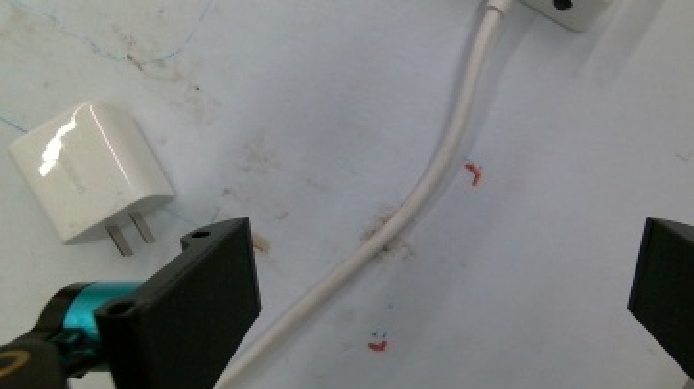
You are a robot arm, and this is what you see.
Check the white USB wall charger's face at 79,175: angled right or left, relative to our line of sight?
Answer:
left
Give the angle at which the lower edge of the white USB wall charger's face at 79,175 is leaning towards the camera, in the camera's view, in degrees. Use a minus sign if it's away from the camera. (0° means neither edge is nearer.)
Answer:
5
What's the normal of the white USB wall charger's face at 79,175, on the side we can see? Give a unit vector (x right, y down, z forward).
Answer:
[-0.16, -0.04, -0.99]
